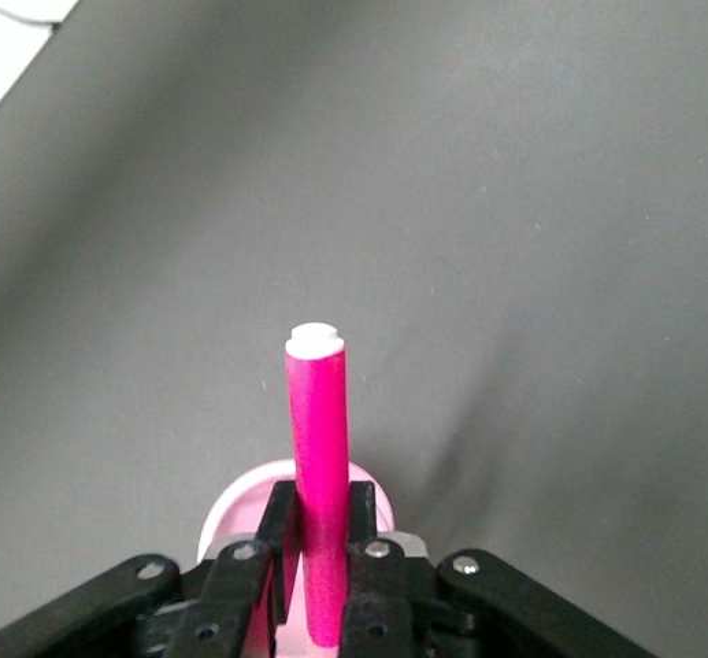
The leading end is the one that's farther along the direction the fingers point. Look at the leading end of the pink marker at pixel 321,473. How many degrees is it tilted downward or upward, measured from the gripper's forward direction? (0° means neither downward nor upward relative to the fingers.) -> 73 degrees down
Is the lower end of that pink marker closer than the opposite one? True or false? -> False
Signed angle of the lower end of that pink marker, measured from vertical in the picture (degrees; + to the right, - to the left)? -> 2
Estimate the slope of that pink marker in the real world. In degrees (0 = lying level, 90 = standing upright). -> 33 degrees
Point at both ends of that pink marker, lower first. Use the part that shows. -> 328,646 and 315,322
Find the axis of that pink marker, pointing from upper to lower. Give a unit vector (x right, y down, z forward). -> (0.01, 0.93, 0.36)
